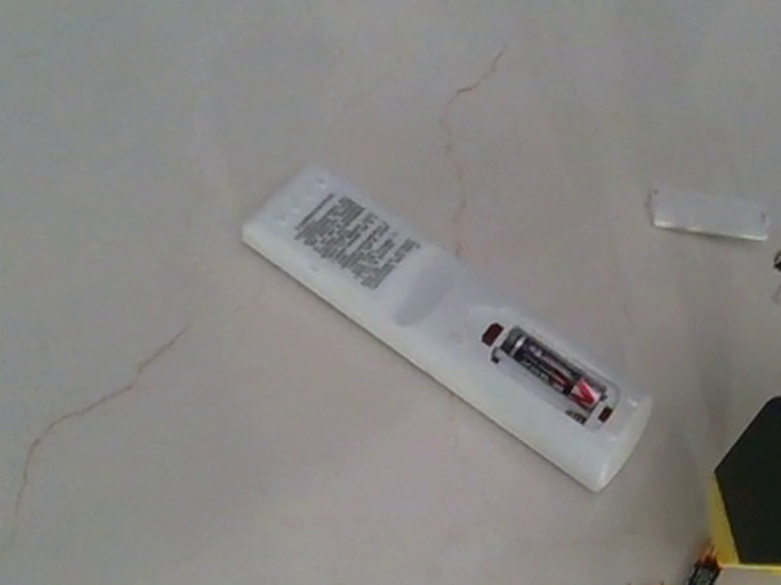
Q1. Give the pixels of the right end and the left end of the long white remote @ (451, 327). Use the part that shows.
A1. (630, 454) and (266, 195)

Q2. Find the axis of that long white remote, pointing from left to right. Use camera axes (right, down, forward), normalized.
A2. [0.80, 0.56, -0.21]

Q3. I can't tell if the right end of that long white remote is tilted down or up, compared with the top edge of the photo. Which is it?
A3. down

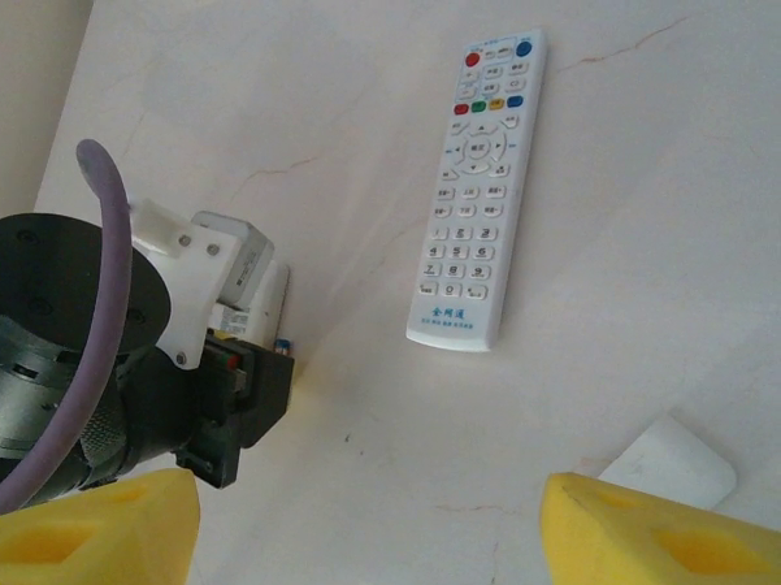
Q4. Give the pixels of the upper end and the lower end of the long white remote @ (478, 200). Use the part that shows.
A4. (510, 27) and (449, 350)

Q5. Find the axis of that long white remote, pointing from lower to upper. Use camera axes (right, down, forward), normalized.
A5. [0.20, -0.96, 0.19]

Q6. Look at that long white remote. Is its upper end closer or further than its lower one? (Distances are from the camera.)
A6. further

